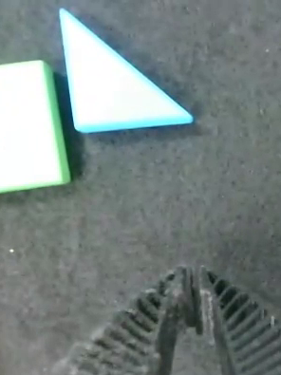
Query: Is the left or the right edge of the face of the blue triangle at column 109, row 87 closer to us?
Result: Right.
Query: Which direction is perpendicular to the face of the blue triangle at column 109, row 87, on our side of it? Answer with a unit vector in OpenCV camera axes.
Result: [-0.14, 0.00, -0.99]
